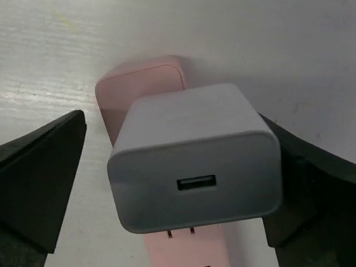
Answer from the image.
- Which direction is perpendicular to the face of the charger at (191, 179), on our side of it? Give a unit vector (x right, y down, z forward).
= (0.01, 0.37, -0.93)
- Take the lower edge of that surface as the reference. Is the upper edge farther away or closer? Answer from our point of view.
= closer
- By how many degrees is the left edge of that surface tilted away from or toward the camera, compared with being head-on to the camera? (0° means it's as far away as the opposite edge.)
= toward the camera by 3°
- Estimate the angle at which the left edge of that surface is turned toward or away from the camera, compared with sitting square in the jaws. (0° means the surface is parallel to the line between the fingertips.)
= toward the camera by 1°
